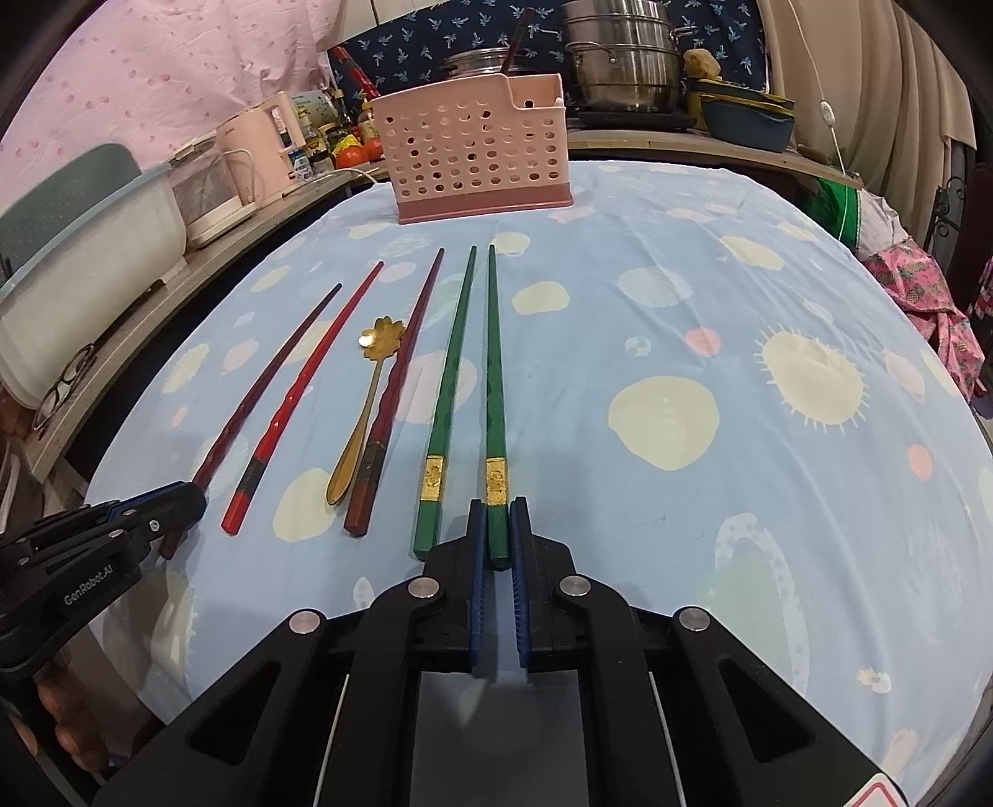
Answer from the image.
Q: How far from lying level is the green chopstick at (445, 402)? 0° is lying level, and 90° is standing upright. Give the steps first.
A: Ends: upper (474, 246); lower (422, 560)
Axis, lower to upper (right, down, forward): [0.03, -0.71, 0.70]
Up: [-0.16, -0.68, -0.71]
Result: 1 deg
